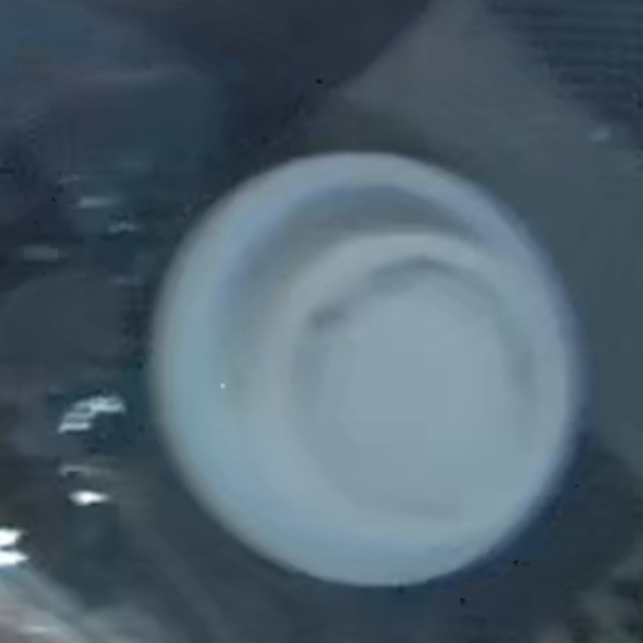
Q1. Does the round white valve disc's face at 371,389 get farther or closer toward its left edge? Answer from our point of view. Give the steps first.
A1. Normal (right, down, forward): x=0.53, y=0.03, z=-0.85
Result: closer

